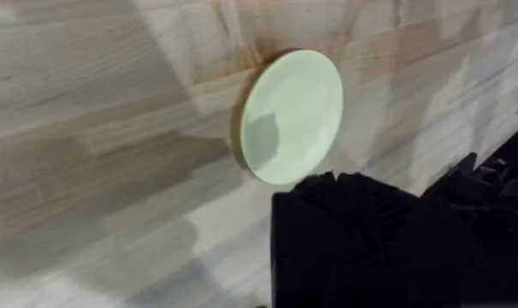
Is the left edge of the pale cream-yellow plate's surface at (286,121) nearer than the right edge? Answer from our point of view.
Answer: yes
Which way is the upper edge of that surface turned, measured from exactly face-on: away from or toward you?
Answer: toward
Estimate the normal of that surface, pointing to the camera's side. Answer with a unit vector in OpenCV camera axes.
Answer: [0.60, 0.37, -0.71]
